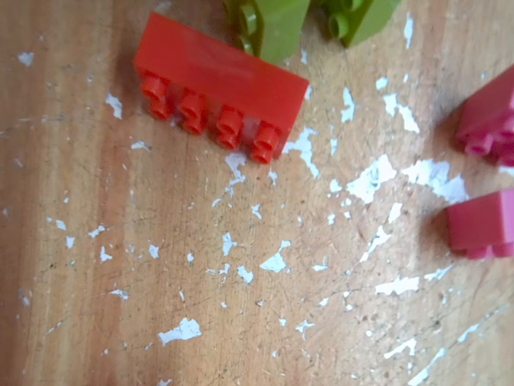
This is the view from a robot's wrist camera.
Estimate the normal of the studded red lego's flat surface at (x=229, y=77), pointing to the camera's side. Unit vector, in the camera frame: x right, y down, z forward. [0.09, -0.24, -0.97]
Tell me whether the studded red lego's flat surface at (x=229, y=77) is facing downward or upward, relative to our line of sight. upward
